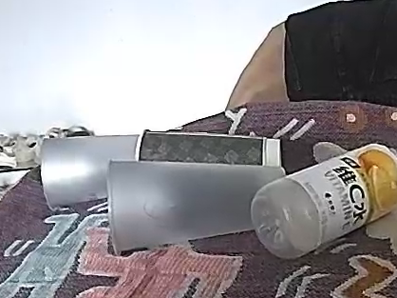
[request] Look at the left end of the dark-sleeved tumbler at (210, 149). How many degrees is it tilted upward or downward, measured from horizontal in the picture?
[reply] 4° up
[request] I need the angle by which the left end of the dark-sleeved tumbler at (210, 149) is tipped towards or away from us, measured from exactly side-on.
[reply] 6° away
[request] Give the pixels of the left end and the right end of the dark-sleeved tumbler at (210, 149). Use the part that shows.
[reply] (137, 145) and (282, 154)
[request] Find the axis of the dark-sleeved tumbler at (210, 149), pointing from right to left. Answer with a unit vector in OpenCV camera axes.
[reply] x=-0.99, y=-0.06, z=0.13
